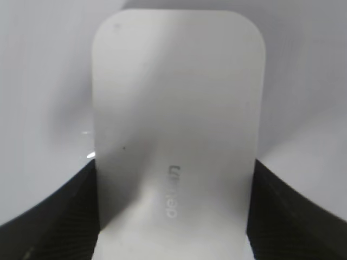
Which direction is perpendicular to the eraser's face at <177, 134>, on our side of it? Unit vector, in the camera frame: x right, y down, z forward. x=-0.03, y=0.23, z=-0.97
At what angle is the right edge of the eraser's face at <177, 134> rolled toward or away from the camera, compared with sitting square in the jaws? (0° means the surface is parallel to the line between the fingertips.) 3 degrees toward the camera
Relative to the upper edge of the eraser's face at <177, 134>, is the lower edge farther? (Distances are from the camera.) yes
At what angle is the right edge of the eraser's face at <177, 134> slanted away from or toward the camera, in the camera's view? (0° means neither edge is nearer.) 1 degree toward the camera
